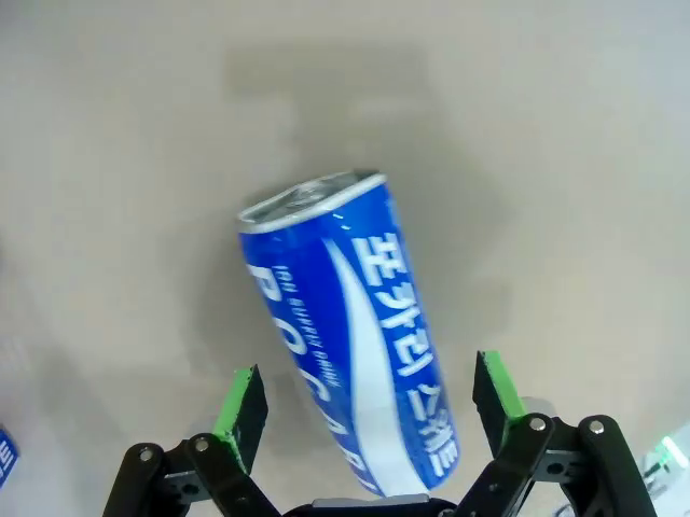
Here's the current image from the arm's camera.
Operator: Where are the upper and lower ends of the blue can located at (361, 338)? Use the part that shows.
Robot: (300, 184) and (423, 492)
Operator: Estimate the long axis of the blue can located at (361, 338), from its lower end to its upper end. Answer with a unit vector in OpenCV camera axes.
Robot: x=-0.34, y=-0.89, z=-0.29
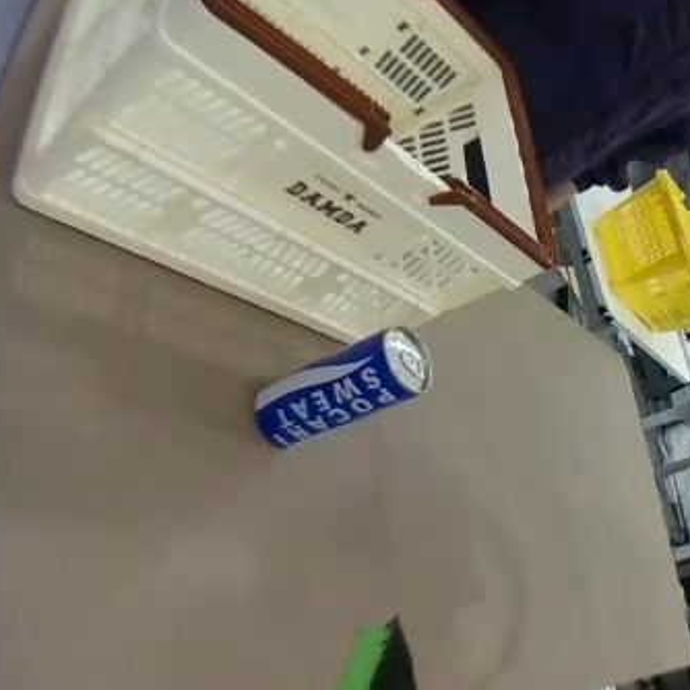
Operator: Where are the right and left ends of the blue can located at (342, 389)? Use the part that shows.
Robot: (427, 352) and (258, 427)
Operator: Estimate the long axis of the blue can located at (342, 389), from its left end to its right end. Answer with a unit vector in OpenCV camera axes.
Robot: x=0.76, y=-0.36, z=-0.54
